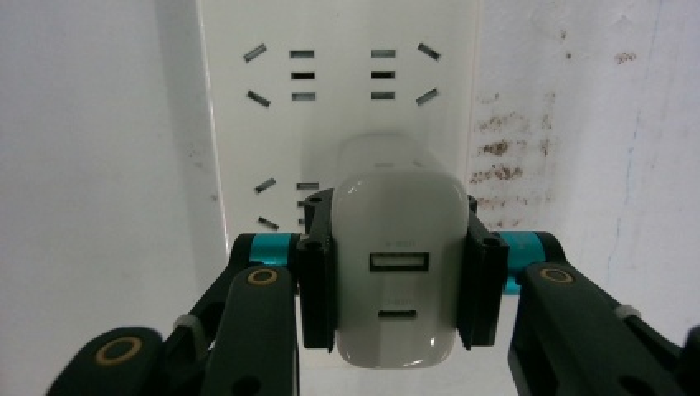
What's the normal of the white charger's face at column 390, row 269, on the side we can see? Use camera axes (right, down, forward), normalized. [0.01, 0.27, -0.96]
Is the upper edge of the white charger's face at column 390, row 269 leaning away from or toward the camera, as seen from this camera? toward the camera
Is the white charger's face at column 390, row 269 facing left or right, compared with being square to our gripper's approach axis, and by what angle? 0°
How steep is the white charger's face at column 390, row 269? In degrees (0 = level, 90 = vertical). 2°
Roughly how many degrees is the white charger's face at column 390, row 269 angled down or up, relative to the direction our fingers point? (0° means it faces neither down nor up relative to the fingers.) 2° up
